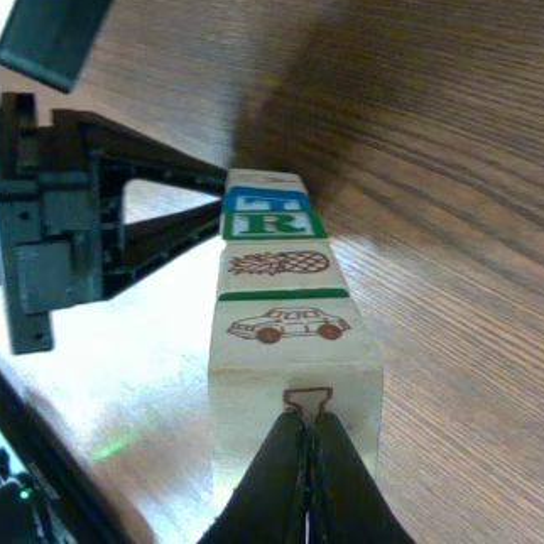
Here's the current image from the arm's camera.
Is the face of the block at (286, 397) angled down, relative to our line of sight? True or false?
True

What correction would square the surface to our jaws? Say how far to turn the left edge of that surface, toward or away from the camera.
Turn it away from the camera by 13 deg

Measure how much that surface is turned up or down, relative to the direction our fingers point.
Up by 12 deg

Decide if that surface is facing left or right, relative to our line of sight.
Right

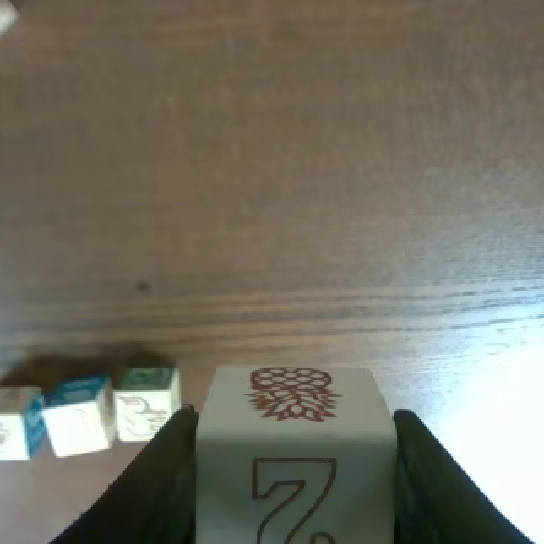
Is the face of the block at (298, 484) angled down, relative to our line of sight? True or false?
True

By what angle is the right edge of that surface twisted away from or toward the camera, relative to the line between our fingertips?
Away by 2 deg

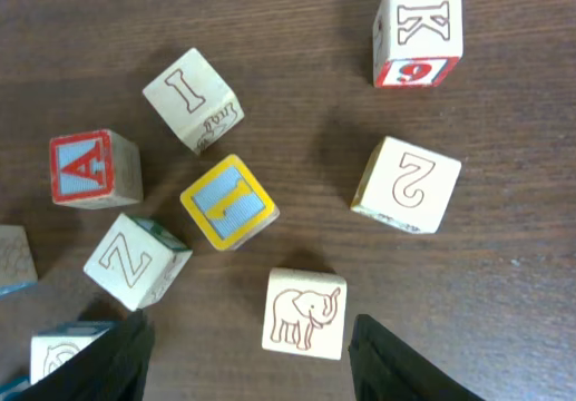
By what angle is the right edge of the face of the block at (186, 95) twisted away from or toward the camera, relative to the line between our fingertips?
Toward by 7 deg

